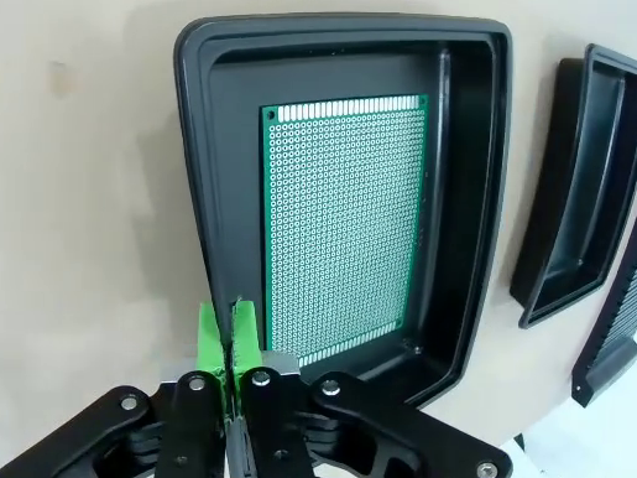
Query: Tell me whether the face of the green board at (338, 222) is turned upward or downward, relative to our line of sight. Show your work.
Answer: Normal (right, down, forward): [0.52, 0.38, -0.76]
Result: Down
